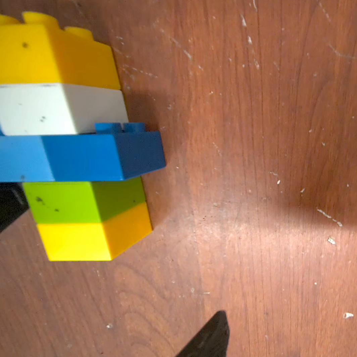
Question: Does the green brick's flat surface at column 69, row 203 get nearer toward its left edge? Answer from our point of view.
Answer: no

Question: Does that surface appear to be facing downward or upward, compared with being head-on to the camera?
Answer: down

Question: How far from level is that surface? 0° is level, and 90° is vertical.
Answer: 4 degrees

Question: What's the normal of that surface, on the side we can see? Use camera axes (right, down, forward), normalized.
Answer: (-0.45, 0.28, -0.85)

